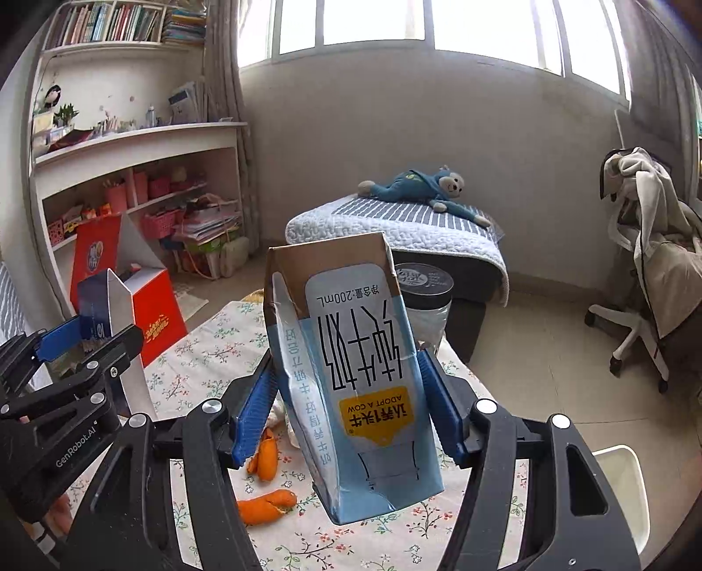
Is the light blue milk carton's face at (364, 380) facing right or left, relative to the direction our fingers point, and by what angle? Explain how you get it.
Normal (right, down, forward): [0.03, -0.22, -0.97]
Fingers: [0.00, -0.25, 0.97]
Result: 2 degrees right

